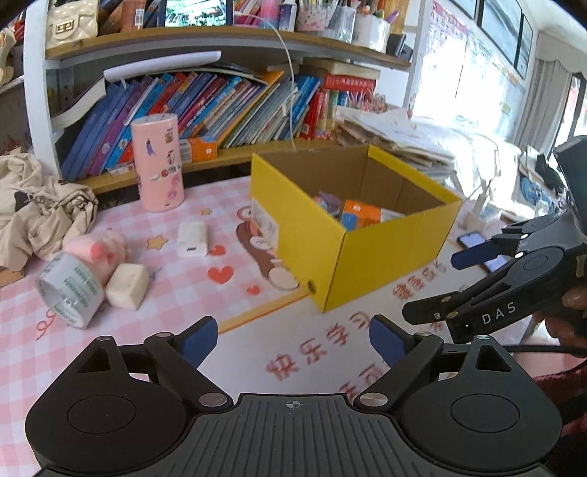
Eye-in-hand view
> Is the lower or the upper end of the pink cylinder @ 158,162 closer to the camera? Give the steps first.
Ends: lower 164,210; upper 154,114
Axis, upper to lower (right, down, forward): (-0.11, 0.82, 0.56)
Result: upper
